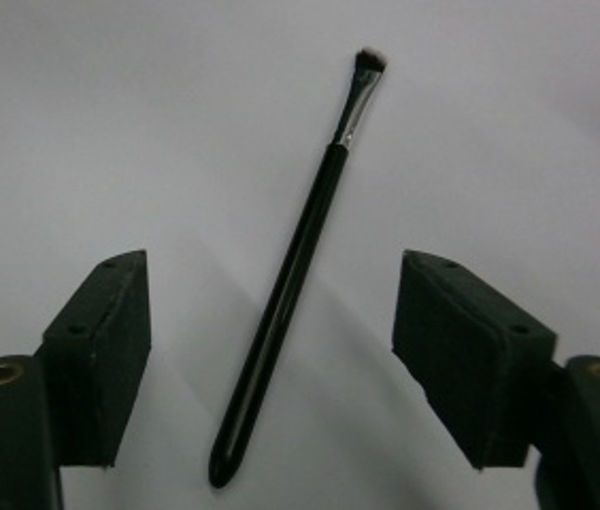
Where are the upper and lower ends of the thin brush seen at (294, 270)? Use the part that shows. (373, 50) and (216, 486)
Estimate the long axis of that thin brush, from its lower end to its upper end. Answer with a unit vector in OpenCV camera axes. x=0.29, y=-0.82, z=0.50
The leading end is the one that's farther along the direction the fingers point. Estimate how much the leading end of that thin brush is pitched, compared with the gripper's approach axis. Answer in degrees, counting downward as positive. -43
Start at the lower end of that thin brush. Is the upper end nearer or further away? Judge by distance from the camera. further away
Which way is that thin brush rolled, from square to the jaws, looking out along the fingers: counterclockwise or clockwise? clockwise
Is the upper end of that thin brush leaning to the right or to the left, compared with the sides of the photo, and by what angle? 20° to the right
